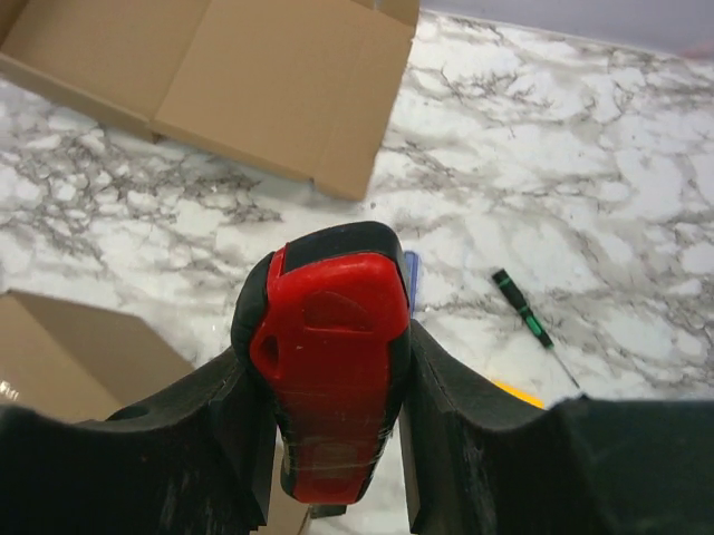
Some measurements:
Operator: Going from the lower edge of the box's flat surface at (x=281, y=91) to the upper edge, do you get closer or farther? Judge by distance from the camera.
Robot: Farther.
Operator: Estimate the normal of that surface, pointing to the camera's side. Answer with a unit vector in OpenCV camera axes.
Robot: (0.23, -0.21, -0.95)
